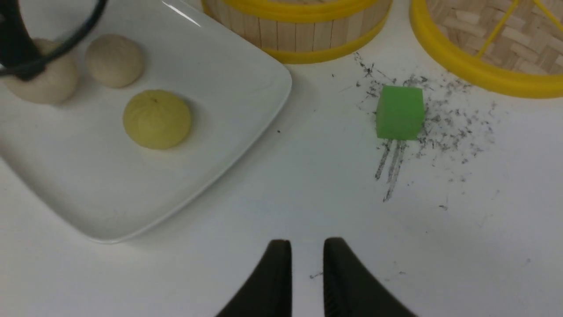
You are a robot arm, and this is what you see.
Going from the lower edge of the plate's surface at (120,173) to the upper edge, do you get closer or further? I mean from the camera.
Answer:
further
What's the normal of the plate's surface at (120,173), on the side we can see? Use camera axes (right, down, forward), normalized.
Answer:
(-0.03, -0.51, -0.86)
